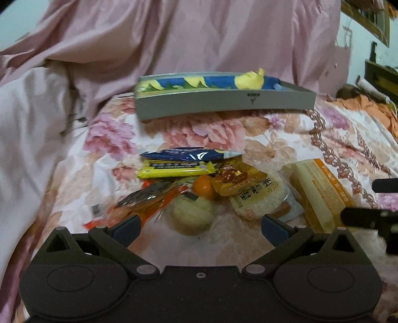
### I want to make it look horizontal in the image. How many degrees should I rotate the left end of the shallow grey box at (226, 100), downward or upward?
turn it 3° upward

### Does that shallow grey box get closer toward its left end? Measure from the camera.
yes

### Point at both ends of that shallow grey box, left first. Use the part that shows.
(135, 110) and (316, 101)

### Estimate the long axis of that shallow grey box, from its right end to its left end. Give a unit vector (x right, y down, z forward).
[-0.95, 0.18, -0.25]

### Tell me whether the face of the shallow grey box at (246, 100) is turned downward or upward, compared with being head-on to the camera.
downward

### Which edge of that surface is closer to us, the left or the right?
the left edge

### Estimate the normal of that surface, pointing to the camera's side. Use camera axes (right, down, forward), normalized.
[0.29, 0.65, -0.71]

